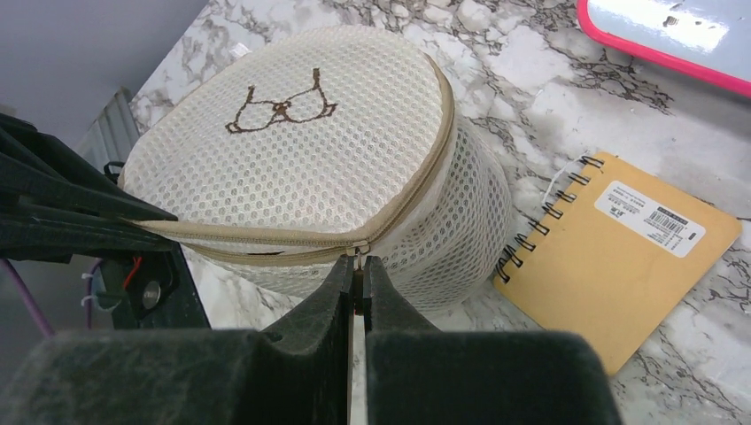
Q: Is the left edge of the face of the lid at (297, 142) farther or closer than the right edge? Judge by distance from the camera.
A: farther
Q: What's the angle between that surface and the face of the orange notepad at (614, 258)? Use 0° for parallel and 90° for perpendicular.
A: 24°
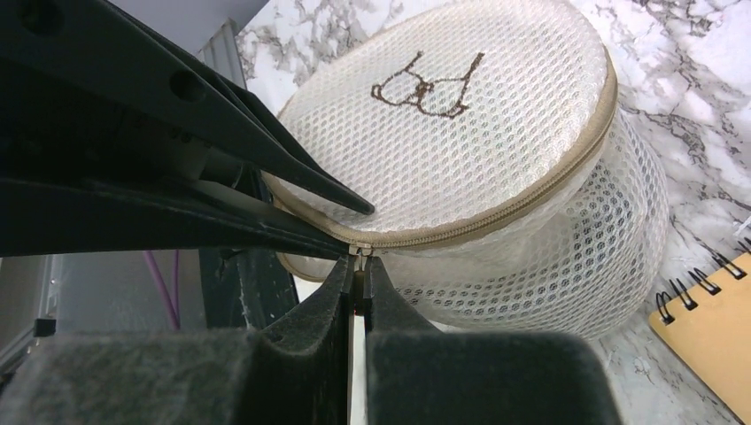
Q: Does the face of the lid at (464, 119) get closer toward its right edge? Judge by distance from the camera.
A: yep
